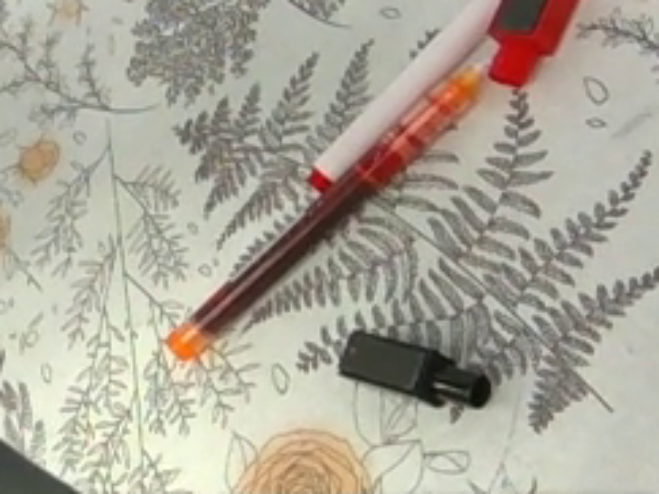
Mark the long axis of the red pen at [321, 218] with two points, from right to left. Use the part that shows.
[481, 71] and [174, 353]
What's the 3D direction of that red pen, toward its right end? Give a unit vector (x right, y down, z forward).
[0.70, -0.70, -0.14]
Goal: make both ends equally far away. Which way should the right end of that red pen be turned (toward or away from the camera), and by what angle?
turn it away from the camera by 7 degrees
